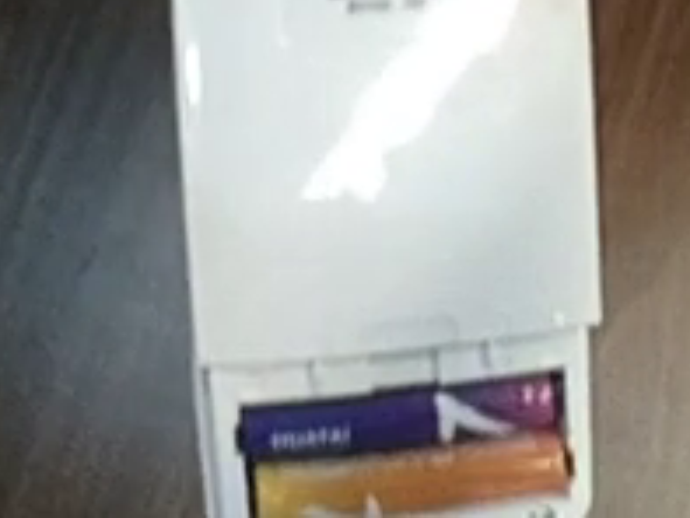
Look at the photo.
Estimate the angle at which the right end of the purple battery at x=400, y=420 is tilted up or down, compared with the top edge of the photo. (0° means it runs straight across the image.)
7 degrees up
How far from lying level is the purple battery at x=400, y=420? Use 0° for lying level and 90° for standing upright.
4 degrees
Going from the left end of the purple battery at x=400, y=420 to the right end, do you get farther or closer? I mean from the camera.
farther
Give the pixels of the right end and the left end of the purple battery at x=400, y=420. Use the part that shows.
x=561, y=398 and x=238, y=435
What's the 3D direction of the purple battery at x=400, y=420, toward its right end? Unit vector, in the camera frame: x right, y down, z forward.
x=0.99, y=-0.09, z=0.11
